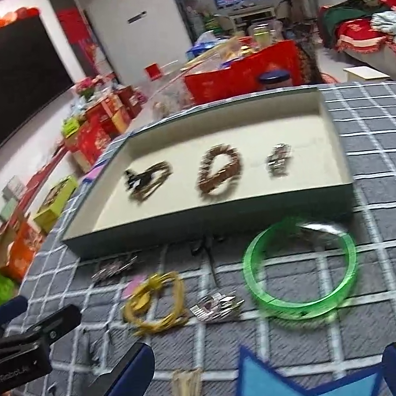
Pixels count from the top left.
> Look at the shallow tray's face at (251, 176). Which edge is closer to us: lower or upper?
Lower.
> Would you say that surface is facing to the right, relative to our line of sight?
No.
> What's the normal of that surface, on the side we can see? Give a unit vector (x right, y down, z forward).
x=-0.40, y=-0.72, z=-0.57
